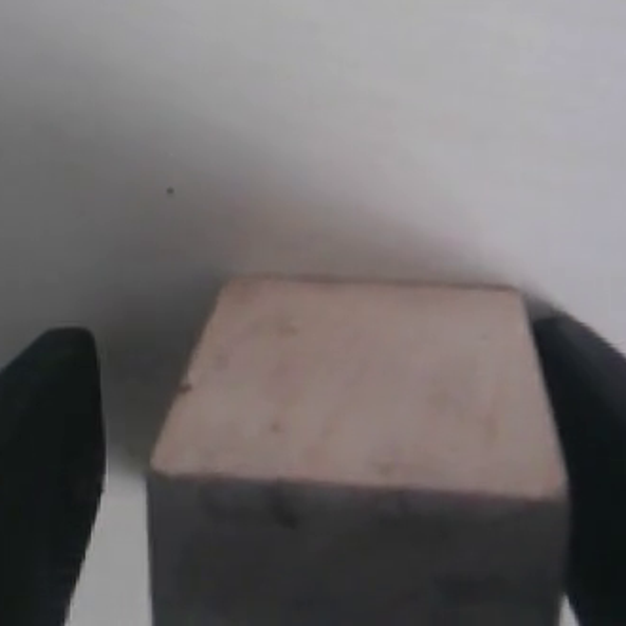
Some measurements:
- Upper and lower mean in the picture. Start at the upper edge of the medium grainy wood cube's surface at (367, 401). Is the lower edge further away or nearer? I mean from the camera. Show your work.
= Normal (right, down, forward): x=0.01, y=-0.88, z=-0.48
Result: nearer
